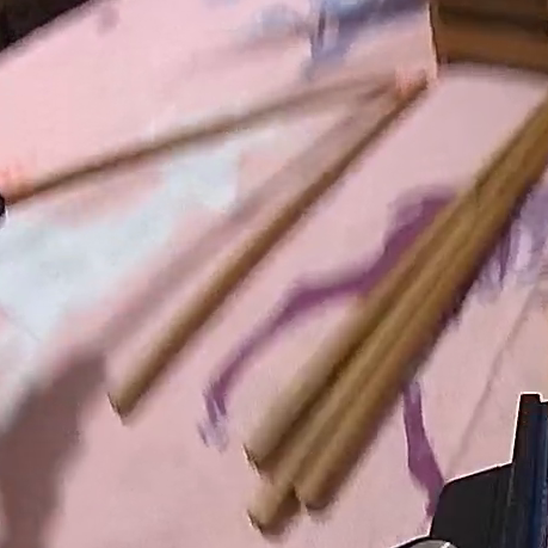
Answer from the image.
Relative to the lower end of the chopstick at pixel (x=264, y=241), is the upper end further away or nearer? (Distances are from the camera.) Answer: further away
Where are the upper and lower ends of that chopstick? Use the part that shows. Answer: (x=427, y=80) and (x=112, y=410)
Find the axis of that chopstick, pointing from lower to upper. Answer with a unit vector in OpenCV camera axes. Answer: [0.61, -0.65, 0.46]
